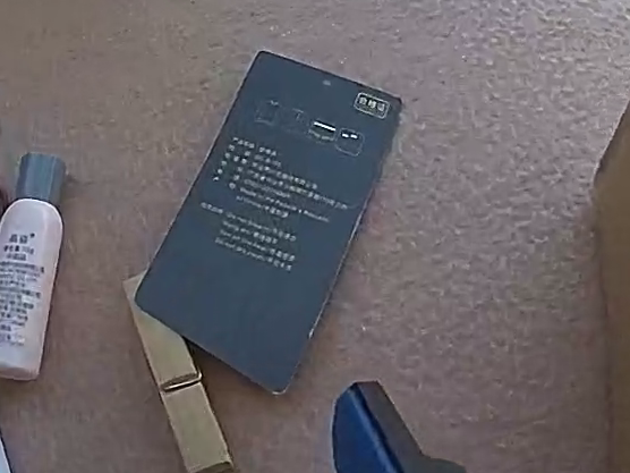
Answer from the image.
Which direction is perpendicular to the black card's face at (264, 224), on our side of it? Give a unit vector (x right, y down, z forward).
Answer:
(0.01, -0.40, -0.92)
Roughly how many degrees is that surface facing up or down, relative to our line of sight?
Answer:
Up by 25°.
